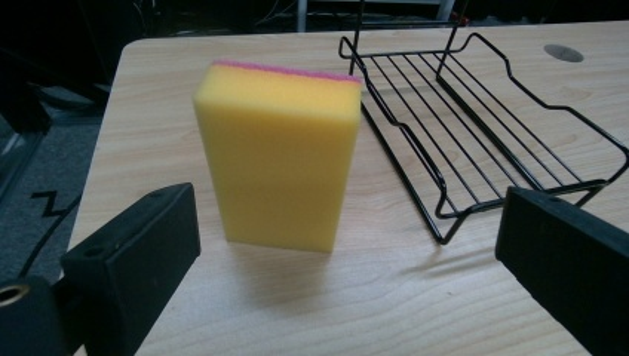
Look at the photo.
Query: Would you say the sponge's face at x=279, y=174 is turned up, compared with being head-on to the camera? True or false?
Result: false
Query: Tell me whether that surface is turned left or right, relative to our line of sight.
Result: left
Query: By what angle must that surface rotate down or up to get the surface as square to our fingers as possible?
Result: turn it 30° up
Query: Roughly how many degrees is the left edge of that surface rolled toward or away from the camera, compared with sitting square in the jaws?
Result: 6° away
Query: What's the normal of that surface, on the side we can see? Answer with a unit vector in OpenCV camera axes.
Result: (-0.10, 0.73, -0.67)
